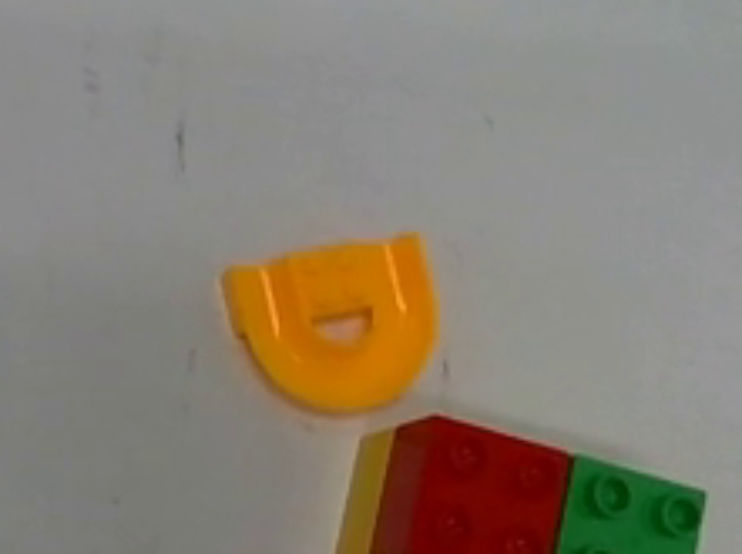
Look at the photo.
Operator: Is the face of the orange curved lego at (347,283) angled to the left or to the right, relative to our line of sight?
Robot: To the right
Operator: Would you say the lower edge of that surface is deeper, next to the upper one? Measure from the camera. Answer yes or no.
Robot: No
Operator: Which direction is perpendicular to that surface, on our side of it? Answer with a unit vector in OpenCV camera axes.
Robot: x=0.40, y=-0.24, z=-0.88
